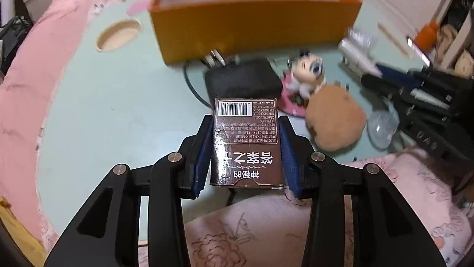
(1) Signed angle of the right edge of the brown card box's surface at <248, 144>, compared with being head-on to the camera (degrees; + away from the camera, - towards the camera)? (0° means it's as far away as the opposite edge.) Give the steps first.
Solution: Normal (right, down, forward): [-0.05, -0.32, -0.94]
Result: 0
